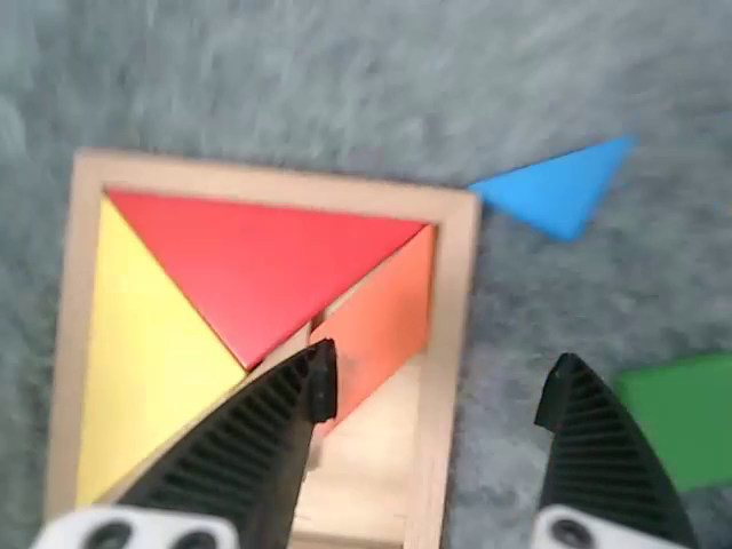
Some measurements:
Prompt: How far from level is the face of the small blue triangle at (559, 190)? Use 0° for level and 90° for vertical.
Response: 1 degree

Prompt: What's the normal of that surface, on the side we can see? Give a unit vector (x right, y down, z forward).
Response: x=-0.07, y=0.03, z=-1.00

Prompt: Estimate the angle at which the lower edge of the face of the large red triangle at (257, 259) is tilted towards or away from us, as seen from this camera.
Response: Towards us by 3 degrees

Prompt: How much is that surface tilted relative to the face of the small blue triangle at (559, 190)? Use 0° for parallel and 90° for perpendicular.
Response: 3 degrees

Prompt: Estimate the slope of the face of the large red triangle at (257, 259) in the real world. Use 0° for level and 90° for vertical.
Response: 3 degrees

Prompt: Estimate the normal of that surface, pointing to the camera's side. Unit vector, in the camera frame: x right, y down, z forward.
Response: x=-0.05, y=-0.02, z=-1.00

